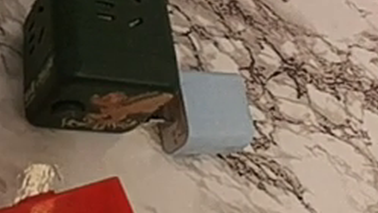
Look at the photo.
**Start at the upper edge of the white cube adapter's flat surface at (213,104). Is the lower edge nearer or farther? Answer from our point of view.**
Nearer.

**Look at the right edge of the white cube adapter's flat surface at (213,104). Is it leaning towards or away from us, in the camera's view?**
Away from us.

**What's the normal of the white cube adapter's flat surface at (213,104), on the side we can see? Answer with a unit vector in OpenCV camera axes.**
[0.52, -0.39, -0.76]

